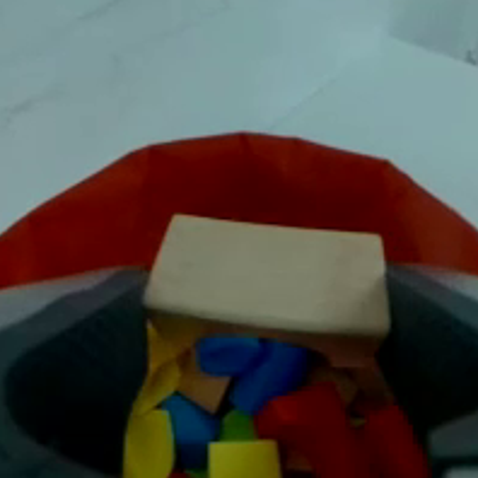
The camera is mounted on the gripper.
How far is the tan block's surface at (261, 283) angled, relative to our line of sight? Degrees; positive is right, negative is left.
-2
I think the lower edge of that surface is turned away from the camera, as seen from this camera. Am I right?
no
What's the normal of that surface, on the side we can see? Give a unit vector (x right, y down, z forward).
[-0.08, -0.31, -0.95]
